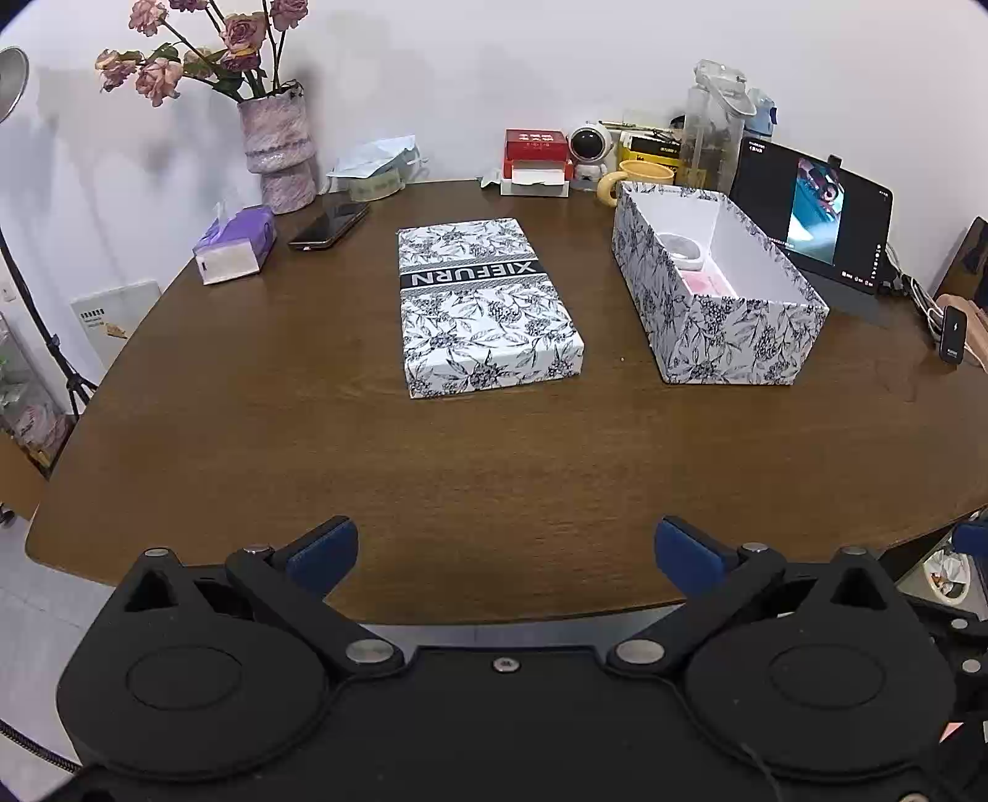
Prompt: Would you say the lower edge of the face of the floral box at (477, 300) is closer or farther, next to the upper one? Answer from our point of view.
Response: Closer.

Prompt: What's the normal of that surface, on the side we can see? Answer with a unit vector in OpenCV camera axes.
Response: (-0.02, -0.69, -0.72)

